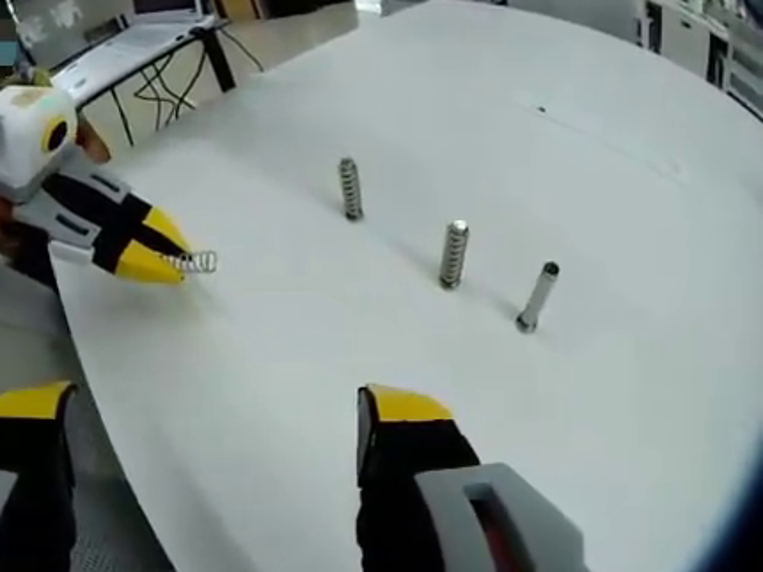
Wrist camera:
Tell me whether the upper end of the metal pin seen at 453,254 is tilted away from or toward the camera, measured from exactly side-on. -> Toward.
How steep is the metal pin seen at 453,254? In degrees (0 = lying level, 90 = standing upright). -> 89 deg.
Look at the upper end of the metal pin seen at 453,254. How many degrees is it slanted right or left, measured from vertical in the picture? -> 9 deg right.
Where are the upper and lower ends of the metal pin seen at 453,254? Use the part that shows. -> 458,220 and 447,288
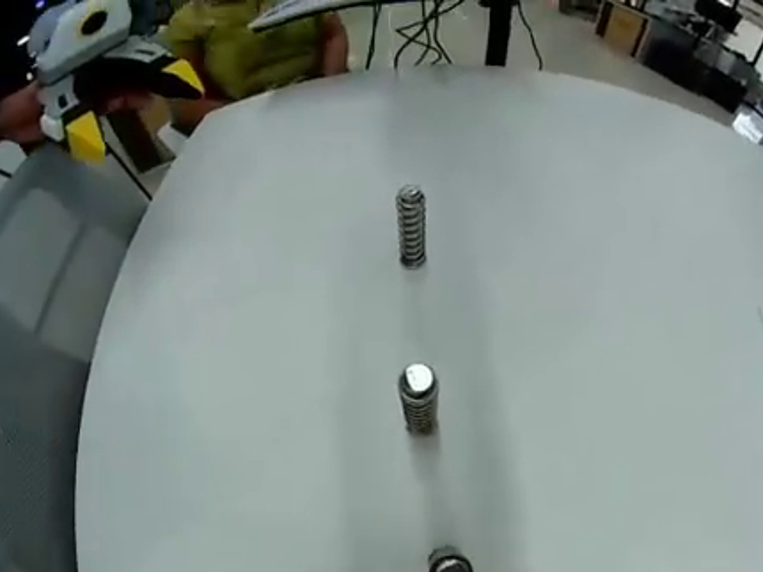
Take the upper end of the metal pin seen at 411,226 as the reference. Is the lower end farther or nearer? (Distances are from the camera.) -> Farther.
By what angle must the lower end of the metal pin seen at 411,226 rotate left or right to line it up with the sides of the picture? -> Turn it 2 deg left.
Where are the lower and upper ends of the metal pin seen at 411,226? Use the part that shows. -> 413,267 and 410,185
